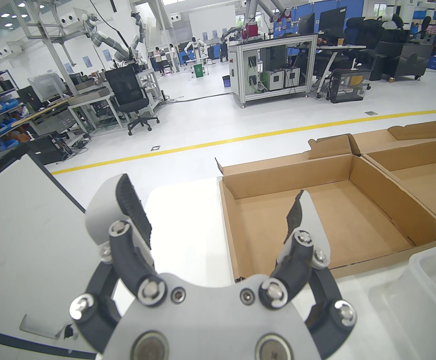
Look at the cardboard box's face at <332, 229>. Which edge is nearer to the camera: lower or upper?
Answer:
Lower
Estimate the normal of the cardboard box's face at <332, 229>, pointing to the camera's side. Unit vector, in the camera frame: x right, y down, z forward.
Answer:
(-0.16, -0.77, -0.62)
